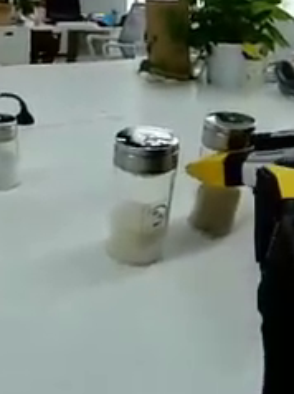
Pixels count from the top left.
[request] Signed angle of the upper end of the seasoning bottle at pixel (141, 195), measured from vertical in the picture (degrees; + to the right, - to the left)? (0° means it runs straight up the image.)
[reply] 6
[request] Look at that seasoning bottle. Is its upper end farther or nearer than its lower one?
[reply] Nearer
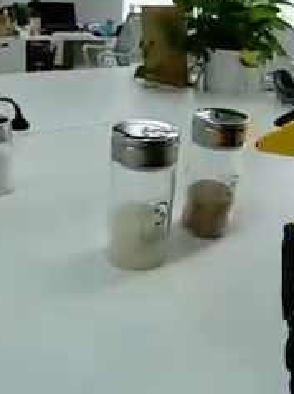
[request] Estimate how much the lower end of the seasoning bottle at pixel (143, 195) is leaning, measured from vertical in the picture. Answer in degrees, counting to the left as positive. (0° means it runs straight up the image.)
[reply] 6
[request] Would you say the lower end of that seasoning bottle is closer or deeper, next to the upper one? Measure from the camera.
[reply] Deeper
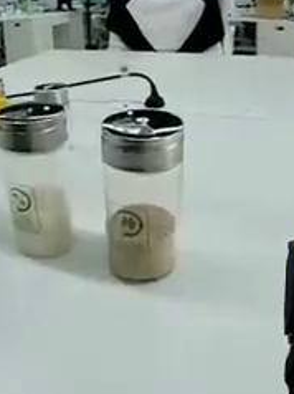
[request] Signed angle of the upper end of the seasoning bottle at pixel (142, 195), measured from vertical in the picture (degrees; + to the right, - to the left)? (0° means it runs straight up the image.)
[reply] 2
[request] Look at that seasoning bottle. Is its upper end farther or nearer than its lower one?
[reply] Nearer
